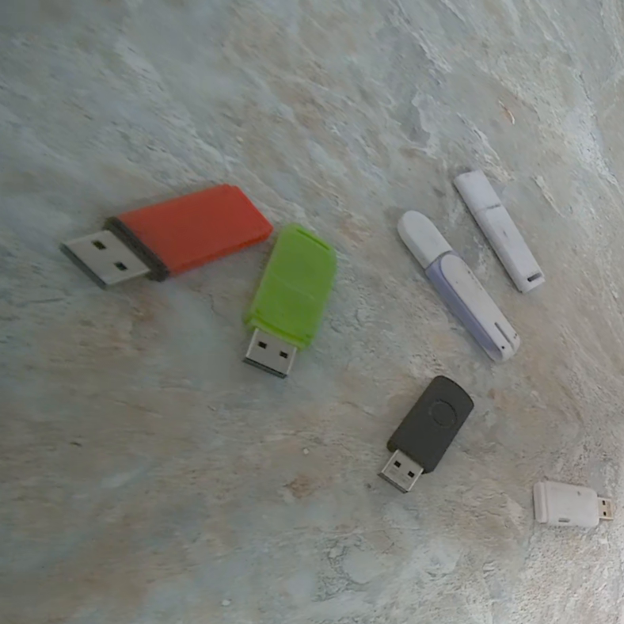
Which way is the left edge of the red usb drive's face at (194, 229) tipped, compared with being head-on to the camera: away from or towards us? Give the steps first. Normal (right, down, forward): (0.53, -0.27, -0.81)
Result: towards us
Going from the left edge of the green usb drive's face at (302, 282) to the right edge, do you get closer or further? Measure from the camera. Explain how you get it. Normal (right, down, forward): (0.39, -0.40, -0.83)
Result: further
